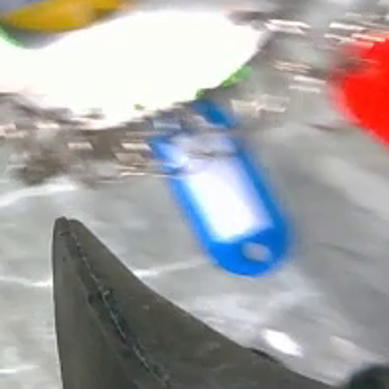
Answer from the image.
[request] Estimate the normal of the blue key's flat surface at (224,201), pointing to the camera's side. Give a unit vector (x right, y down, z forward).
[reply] x=-0.32, y=0.25, z=-0.91
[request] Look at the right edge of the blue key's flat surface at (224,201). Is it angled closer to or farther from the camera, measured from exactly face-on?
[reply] Closer.
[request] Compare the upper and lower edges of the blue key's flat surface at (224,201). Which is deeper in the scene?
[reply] Lower.
